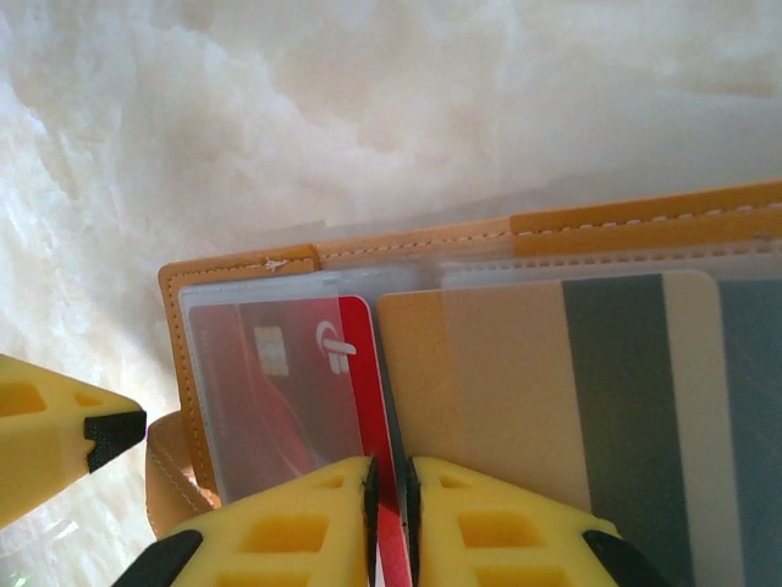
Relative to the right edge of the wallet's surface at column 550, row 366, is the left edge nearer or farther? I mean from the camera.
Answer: farther
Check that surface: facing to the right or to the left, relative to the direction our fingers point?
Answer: to the left
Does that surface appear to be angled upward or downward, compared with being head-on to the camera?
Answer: downward
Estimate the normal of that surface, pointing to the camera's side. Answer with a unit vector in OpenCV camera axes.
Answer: [-0.57, 0.18, -0.80]
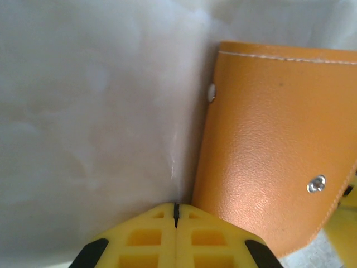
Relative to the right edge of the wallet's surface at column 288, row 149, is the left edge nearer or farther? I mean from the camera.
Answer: nearer
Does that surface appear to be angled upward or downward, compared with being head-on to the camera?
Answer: downward
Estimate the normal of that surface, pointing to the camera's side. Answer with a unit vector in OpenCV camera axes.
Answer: [0.30, 0.44, -0.85]
